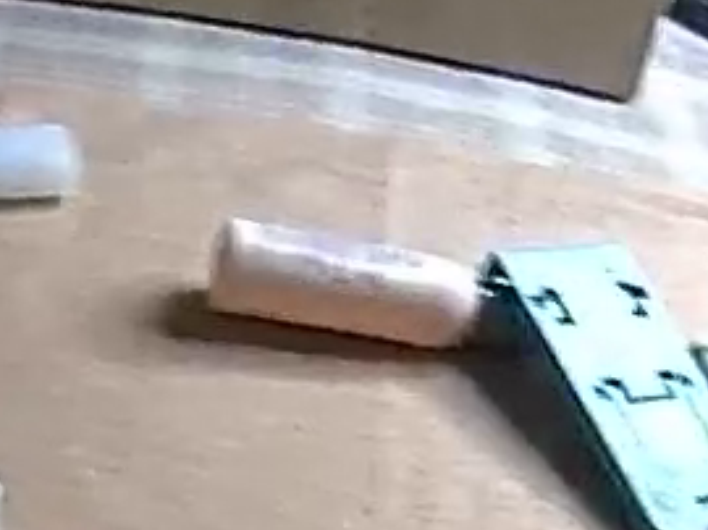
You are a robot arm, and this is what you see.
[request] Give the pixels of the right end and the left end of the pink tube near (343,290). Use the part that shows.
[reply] (484,318) and (202,264)
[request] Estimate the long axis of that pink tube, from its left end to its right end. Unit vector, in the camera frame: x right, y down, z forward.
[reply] (0.96, 0.19, 0.18)
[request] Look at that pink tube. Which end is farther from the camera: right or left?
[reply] Right
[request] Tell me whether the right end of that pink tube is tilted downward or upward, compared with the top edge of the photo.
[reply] Down
